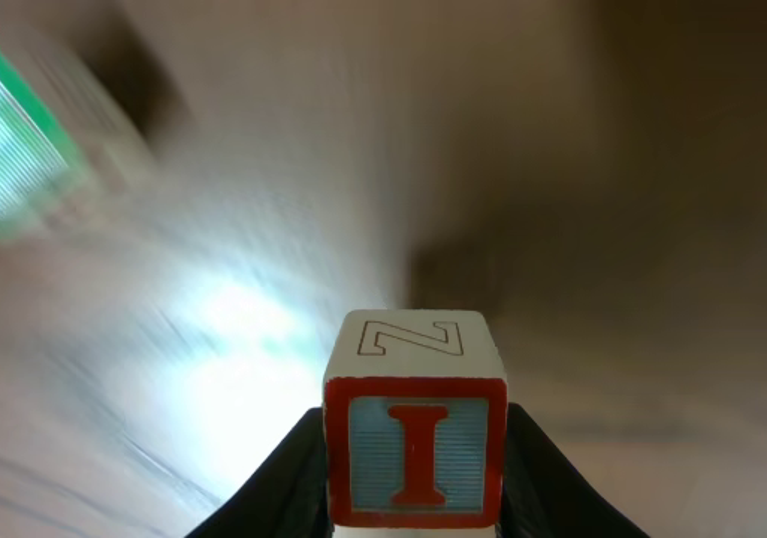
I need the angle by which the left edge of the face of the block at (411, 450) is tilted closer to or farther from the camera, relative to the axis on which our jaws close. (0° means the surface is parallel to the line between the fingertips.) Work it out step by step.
Normal (right, down, forward): x=-0.05, y=0.19, z=-0.98
Line between the fingertips: x=1.00, y=0.01, z=-0.05
Result: 0 degrees
